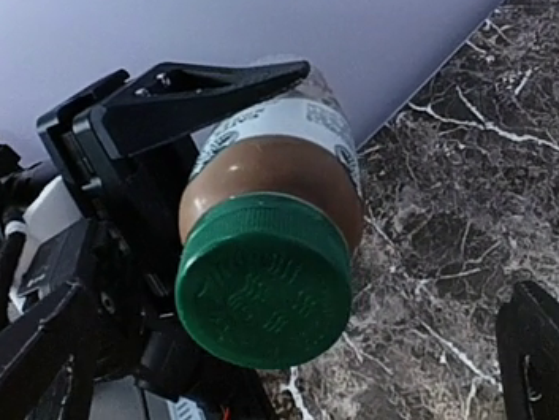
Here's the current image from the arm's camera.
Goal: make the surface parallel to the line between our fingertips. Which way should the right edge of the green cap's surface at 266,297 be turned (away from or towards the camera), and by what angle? Turn it 3 degrees away from the camera.
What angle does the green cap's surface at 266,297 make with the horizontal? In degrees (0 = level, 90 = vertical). 65 degrees.
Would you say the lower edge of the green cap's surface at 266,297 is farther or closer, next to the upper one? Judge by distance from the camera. Farther.
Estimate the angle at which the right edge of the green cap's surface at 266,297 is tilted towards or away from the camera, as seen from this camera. 7 degrees towards.
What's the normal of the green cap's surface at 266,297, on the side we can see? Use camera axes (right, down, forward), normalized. [-0.09, 0.38, -0.92]
